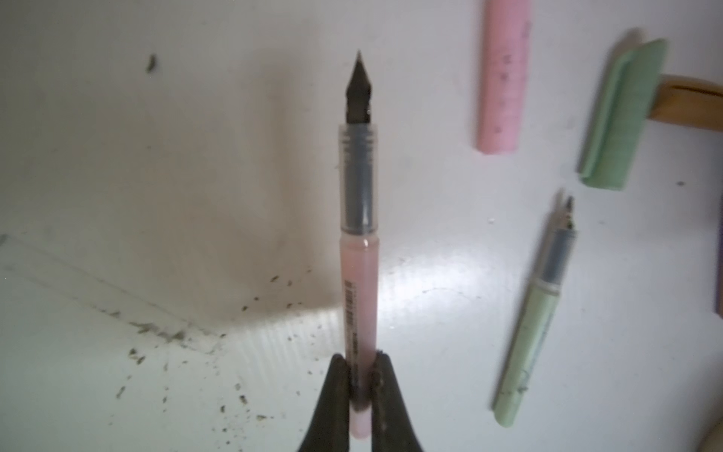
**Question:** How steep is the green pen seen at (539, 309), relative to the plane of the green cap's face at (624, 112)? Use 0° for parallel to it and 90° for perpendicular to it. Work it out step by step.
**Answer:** Ends: lower (500, 424); upper (577, 197)
Axis, upper to lower (right, down, forward): [-0.16, 0.96, 0.23]
Other normal: [-0.26, 0.16, -0.95]
Result: 1 degree

